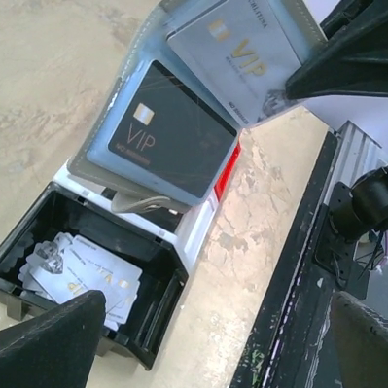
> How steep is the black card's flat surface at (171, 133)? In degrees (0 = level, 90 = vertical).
53 degrees
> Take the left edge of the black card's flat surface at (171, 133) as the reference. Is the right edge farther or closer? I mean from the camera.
farther
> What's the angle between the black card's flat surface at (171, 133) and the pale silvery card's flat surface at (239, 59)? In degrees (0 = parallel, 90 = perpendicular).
40 degrees
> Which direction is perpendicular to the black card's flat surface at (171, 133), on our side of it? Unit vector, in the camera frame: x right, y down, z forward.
x=0.61, y=0.34, z=-0.72
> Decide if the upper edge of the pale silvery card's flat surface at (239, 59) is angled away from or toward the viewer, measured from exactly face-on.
toward
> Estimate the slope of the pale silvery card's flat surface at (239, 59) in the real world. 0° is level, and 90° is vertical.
86 degrees
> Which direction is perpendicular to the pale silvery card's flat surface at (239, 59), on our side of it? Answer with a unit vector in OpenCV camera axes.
x=0.12, y=0.81, z=-0.58
